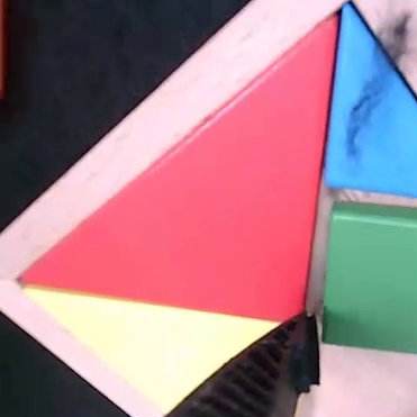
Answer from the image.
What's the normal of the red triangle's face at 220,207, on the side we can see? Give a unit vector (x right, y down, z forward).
(-0.27, 0.37, -0.89)
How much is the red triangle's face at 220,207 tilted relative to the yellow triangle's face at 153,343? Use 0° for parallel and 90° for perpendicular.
1°
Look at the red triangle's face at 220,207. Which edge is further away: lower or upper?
Lower
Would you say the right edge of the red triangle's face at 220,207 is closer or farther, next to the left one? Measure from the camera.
Closer
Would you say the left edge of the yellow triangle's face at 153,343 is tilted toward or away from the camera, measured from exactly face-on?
Away
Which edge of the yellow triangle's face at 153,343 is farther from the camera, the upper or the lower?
Lower
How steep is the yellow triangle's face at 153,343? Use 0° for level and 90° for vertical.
1°
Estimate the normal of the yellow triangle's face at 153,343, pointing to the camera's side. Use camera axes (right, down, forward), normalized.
(-0.27, 0.36, -0.89)
